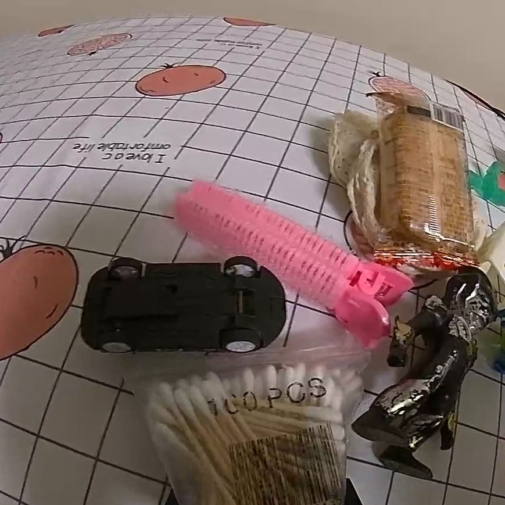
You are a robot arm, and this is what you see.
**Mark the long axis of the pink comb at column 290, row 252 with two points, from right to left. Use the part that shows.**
column 399, row 316 and column 175, row 199

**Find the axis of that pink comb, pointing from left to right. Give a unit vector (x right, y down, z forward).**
[0.86, 0.45, -0.24]

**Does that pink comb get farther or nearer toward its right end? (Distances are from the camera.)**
Nearer

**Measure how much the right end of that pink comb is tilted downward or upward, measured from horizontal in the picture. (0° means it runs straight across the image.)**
28° downward

